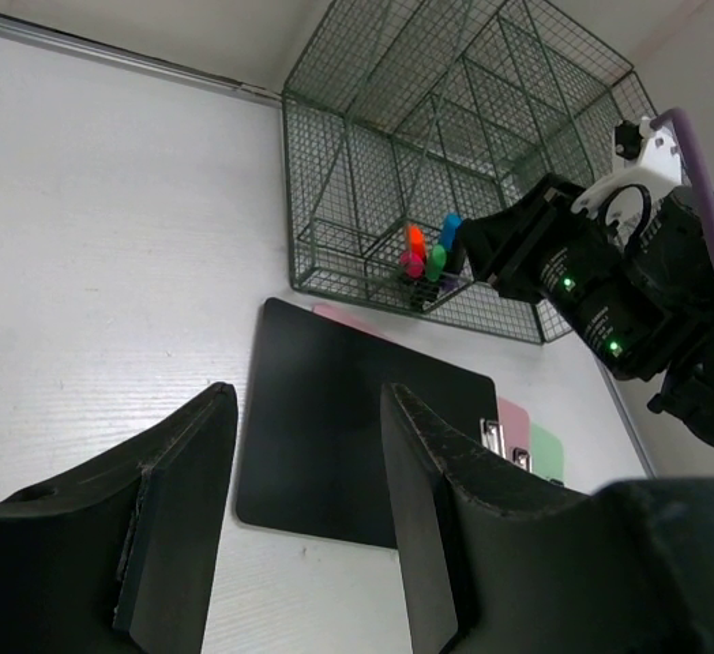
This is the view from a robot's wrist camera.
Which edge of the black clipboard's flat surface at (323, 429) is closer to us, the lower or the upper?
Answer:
The lower edge.
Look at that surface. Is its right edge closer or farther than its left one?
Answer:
Farther.
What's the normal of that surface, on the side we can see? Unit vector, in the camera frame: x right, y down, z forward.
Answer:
x=0.54, y=-0.44, z=-0.72
